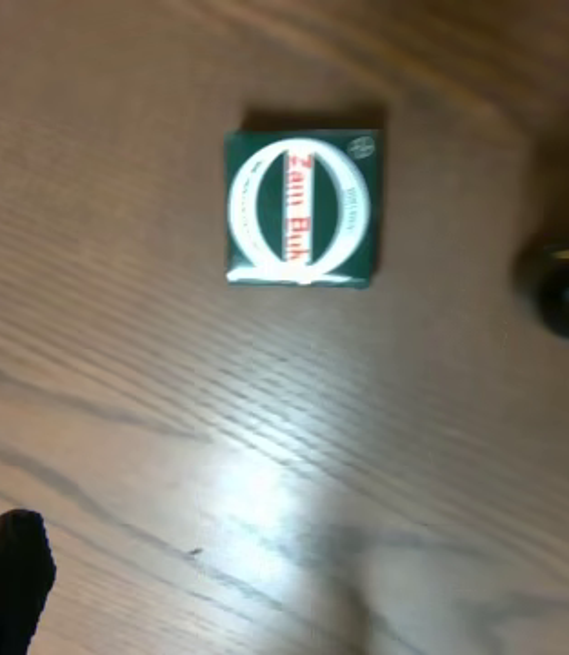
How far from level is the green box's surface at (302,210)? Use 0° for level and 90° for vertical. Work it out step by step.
Normal (right, down, forward): x=-0.10, y=0.18, z=-0.98
Up: x=-0.16, y=0.20, z=-0.97
Result: 4 degrees
